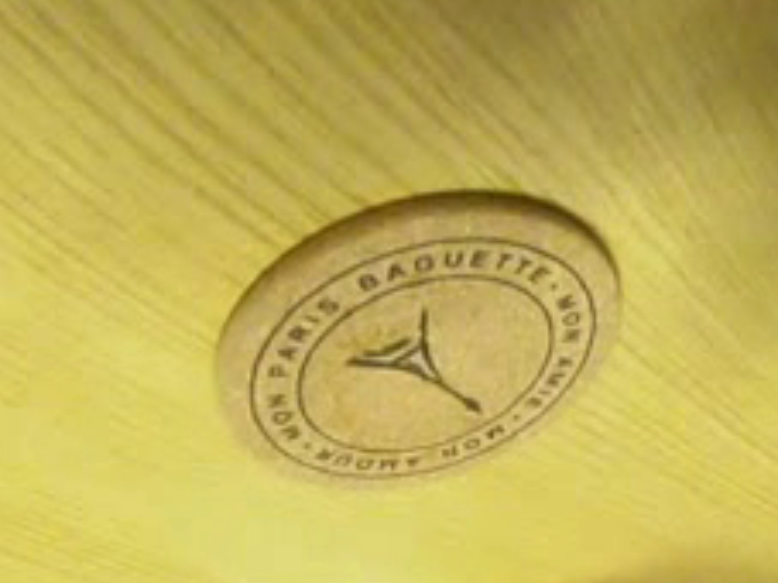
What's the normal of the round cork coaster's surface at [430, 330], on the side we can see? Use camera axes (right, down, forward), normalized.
[0.30, 0.67, -0.67]
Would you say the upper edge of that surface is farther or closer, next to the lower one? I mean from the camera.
Closer.
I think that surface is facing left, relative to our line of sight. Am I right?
No.
